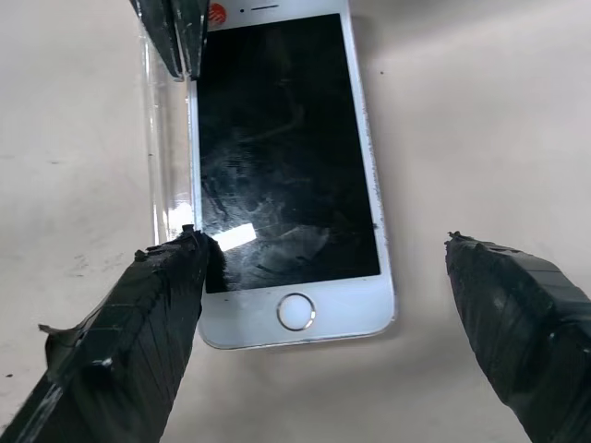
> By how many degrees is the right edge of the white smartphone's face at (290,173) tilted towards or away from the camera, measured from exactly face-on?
4 degrees towards.
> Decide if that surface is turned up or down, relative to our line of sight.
Up.
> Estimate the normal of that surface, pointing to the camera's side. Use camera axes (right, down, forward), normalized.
(-0.05, -0.23, -0.97)
